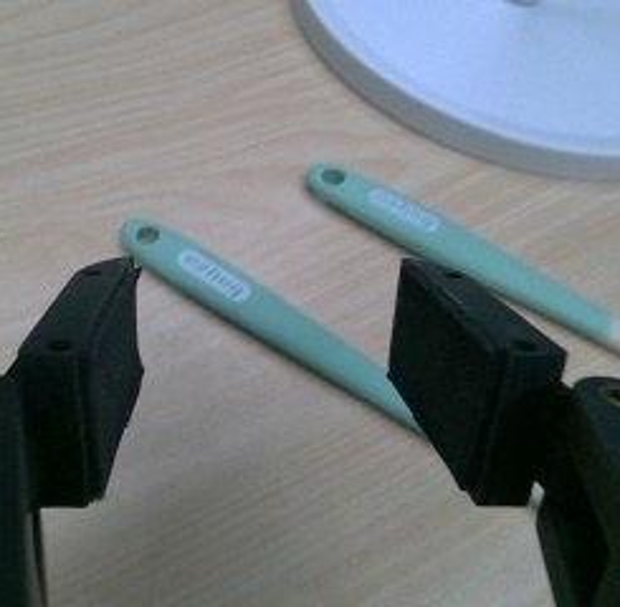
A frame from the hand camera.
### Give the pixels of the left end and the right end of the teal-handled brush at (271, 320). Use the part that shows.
(122, 228) and (427, 417)

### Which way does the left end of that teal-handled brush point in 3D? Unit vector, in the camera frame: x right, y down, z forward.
[-0.85, -0.52, 0.09]

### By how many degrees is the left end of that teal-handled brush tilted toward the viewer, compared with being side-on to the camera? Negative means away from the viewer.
-8

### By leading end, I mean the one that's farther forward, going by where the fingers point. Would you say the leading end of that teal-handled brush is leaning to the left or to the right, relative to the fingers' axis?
to the left

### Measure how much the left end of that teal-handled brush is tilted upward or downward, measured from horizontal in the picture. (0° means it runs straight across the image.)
upward by 32°

